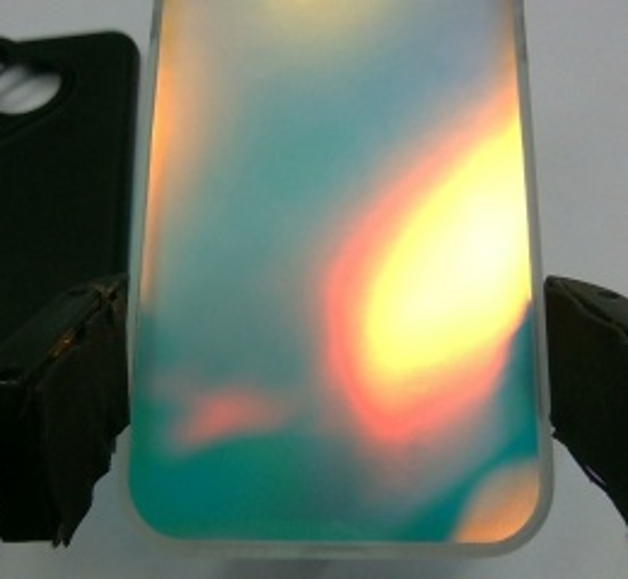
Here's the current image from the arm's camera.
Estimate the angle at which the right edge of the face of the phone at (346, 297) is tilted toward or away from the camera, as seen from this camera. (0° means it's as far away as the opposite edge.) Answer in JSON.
{"direction": "away", "degrees": 4}
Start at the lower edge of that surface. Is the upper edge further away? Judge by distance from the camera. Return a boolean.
true
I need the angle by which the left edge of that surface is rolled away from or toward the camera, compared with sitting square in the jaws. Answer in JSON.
{"direction": "away", "degrees": 2}
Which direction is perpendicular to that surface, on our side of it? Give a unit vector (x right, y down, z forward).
[0.01, -0.16, -0.99]
